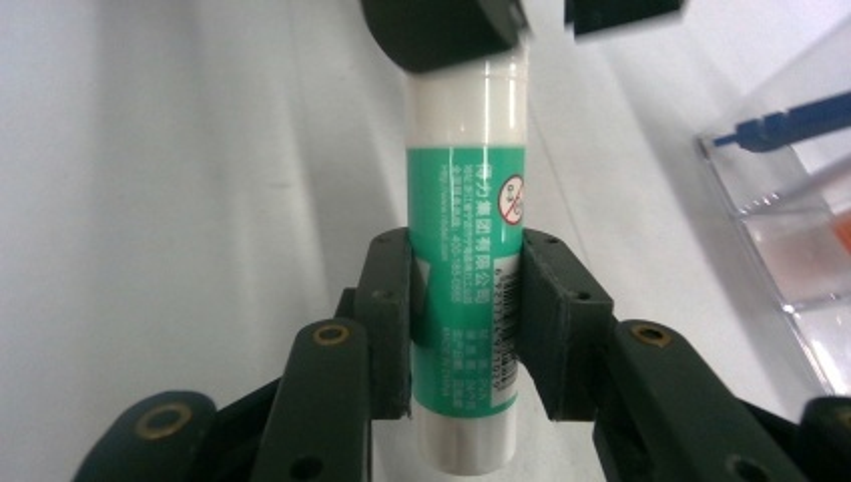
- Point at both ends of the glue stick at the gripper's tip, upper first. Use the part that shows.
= column 462, row 51 and column 465, row 475
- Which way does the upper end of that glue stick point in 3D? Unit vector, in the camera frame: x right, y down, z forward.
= x=-0.02, y=-0.99, z=-0.15
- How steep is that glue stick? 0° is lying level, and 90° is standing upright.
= 31°
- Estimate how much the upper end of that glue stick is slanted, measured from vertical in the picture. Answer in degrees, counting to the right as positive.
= 0
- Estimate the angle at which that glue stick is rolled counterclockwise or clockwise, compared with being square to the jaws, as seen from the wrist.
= 2° CCW
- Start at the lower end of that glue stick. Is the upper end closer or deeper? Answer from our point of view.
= Closer
